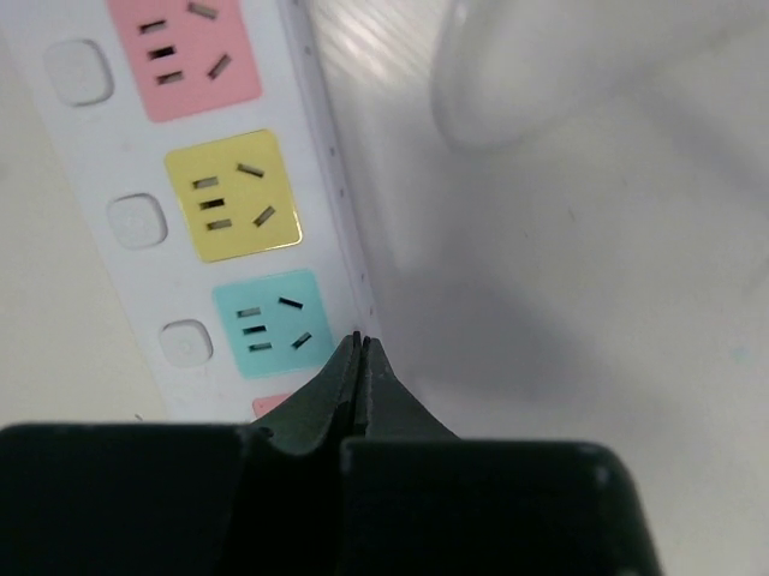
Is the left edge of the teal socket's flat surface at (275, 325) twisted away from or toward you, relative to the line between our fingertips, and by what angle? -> 0°
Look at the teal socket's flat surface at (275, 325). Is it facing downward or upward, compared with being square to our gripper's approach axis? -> up
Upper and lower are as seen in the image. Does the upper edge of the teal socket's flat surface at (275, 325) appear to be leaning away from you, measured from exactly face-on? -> no
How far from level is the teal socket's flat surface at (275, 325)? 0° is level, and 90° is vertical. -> 2°
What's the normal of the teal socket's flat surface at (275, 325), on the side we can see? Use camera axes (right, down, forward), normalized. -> (0.00, 0.34, -0.94)
